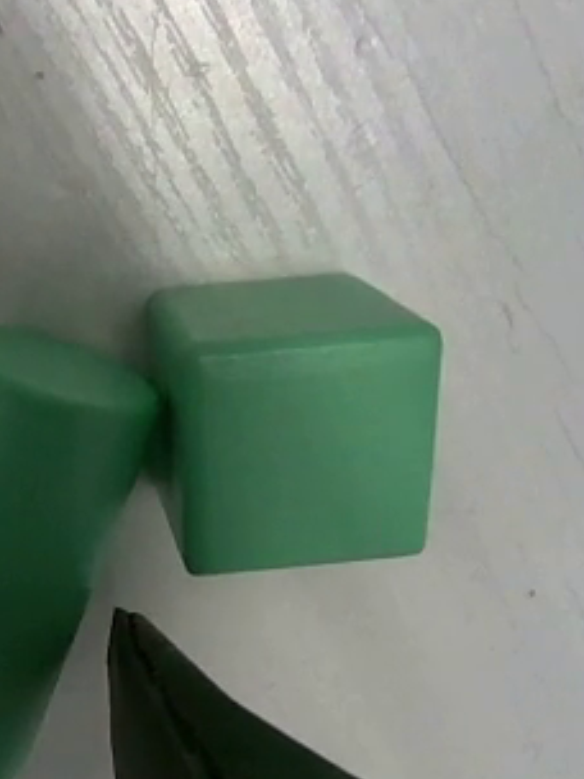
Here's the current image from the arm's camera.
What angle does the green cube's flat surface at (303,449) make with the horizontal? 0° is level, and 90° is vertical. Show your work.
Normal (right, down, forward): x=0.27, y=0.29, z=-0.92
Up: x=0.27, y=0.30, z=-0.92
Result: 1°
